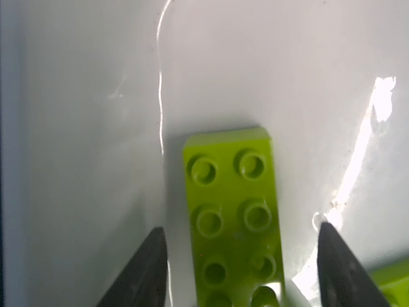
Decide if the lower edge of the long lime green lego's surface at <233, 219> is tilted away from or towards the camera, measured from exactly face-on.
away

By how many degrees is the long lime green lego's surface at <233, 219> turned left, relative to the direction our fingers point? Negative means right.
0

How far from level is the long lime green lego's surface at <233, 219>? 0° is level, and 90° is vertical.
4°

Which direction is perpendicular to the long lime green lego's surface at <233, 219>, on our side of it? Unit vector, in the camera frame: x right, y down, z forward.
(-0.10, 0.21, -0.97)

